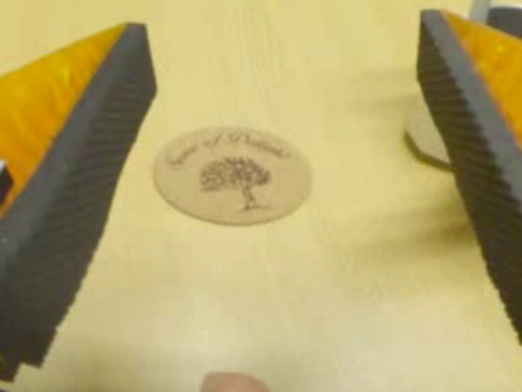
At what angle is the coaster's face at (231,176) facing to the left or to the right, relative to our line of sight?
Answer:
To the right by 4 degrees
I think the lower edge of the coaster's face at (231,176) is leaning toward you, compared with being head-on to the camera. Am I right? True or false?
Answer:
True
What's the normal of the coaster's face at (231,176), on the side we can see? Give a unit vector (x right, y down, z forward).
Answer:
(0.09, -0.53, -0.85)
